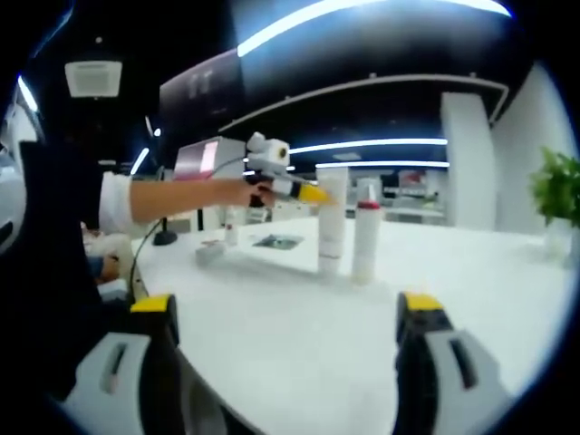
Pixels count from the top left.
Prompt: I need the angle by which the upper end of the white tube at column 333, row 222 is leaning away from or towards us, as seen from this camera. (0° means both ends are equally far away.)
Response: towards by 6°

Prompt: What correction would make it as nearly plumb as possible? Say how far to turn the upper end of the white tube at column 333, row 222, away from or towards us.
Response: turn it towards us by 2°

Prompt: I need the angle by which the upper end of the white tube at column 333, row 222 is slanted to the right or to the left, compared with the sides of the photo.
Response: right by 5°

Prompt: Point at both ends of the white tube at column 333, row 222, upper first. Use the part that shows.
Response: column 336, row 167 and column 326, row 276

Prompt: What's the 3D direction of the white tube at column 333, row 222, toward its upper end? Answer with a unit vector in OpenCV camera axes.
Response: (0.07, -0.99, -0.09)

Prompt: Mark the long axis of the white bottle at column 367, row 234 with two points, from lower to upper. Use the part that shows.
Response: column 361, row 284 and column 369, row 185

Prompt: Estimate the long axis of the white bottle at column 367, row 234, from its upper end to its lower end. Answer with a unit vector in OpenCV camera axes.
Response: (-0.02, 1.00, 0.09)

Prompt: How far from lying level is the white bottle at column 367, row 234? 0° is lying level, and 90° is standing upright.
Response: 88°

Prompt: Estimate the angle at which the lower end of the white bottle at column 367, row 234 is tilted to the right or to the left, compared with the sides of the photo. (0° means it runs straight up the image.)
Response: left by 5°

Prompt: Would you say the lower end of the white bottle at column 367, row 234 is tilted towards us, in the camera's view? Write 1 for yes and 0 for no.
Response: 0

